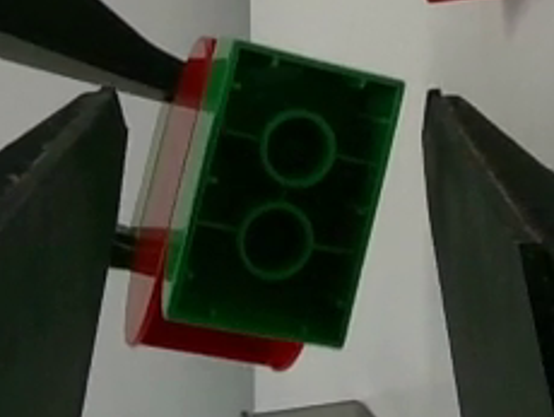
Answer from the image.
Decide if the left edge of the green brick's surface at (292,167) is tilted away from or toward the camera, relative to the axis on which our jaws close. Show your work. Normal (right, down, forward): [0.18, 0.25, -0.95]
Line between the fingertips: [1.00, -0.01, -0.04]
Result: Toward the camera.
